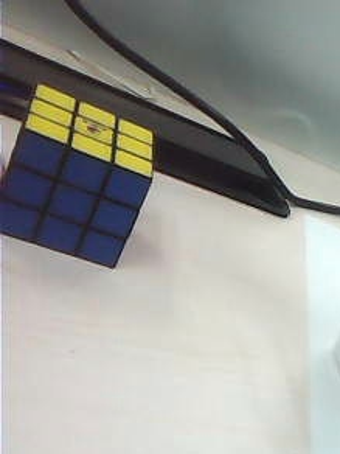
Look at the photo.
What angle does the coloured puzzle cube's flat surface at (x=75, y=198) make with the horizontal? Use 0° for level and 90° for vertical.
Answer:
90 degrees
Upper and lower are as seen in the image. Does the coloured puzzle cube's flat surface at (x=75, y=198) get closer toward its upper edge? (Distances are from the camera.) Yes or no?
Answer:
yes
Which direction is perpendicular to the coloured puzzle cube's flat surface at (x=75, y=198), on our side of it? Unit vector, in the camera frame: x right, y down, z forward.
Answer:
x=0.00, y=0.51, z=-0.86
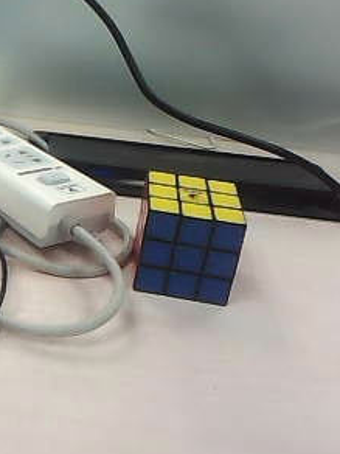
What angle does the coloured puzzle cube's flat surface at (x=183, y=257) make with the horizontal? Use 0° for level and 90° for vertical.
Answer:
89 degrees
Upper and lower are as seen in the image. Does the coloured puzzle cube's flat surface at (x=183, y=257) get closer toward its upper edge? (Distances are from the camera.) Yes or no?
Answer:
yes
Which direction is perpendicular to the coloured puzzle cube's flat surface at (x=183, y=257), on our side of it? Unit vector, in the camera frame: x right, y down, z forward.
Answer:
x=0.05, y=0.50, z=-0.87
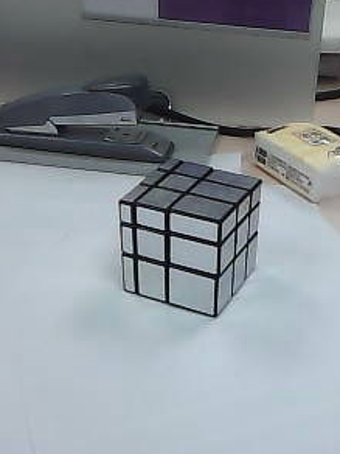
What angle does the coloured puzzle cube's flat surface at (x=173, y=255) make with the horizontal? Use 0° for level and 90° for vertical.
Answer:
90 degrees
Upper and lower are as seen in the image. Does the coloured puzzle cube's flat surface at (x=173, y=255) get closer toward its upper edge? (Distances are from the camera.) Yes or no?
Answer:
yes
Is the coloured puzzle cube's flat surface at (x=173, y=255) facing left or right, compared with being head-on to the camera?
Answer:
left
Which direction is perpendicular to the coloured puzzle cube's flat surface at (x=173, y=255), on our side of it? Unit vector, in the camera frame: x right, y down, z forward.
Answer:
x=-0.45, y=0.45, z=-0.77
